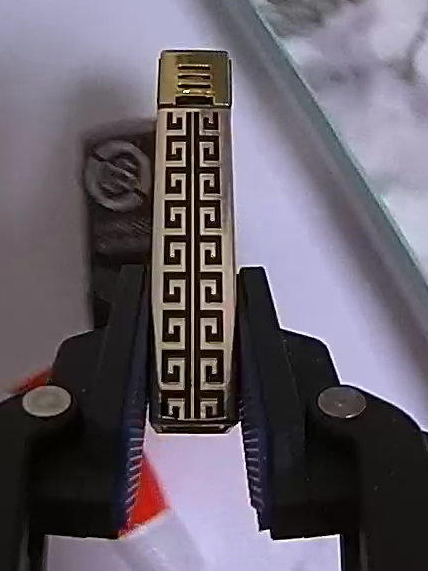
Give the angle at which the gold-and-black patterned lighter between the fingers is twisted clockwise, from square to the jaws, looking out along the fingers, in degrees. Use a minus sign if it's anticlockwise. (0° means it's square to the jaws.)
-1
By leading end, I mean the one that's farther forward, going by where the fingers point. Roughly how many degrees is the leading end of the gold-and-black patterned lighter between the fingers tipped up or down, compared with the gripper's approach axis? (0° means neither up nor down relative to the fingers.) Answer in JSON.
{"direction": "up", "degrees": 46}
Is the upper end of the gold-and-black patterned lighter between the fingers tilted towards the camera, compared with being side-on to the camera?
no
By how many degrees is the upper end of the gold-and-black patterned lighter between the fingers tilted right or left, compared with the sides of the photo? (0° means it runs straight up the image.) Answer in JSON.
{"direction": "left", "degrees": 1}
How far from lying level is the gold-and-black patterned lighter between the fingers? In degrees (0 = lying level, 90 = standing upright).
6°
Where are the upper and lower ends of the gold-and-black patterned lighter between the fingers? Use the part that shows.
<191, 50> and <195, 432>
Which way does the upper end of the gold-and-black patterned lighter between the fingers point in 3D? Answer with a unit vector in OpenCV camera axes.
[-0.02, -0.97, 0.25]
